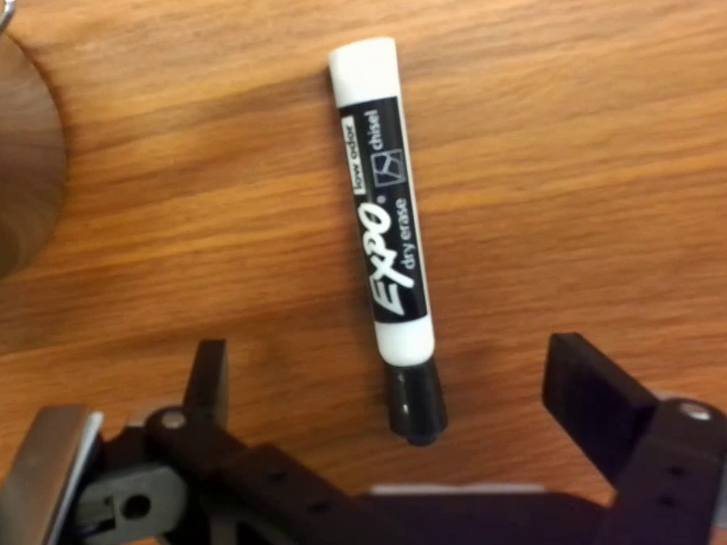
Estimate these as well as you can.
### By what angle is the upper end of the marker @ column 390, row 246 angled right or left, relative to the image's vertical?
9° left

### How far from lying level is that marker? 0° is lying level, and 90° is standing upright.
2°

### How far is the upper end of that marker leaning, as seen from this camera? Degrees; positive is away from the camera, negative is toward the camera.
-14

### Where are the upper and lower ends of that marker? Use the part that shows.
column 357, row 41 and column 422, row 445

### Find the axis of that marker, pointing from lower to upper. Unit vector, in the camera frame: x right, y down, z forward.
x=-0.17, y=-0.96, z=-0.24

